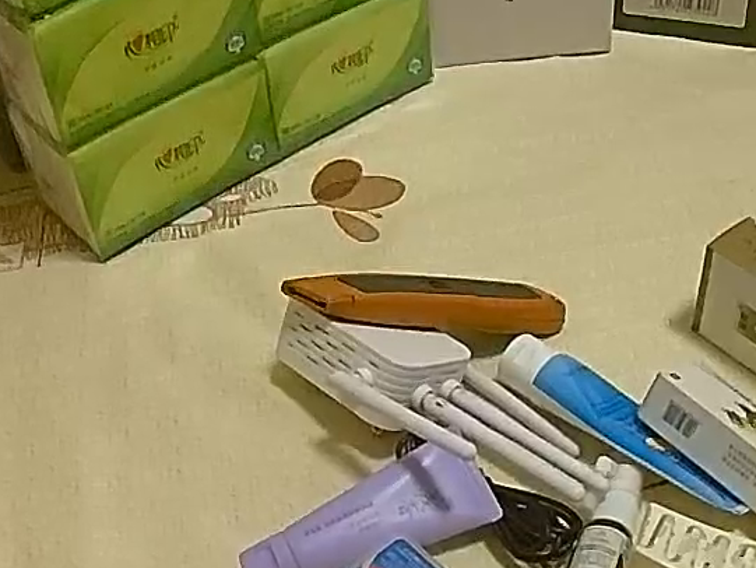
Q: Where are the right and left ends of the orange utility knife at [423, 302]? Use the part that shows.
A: [565, 316] and [282, 290]
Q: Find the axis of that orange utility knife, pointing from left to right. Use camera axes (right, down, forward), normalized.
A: [0.92, 0.09, 0.38]
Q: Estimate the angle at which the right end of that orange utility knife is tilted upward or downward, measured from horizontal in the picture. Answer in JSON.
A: {"direction": "down", "degrees": 5}
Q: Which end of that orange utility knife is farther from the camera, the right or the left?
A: the right end
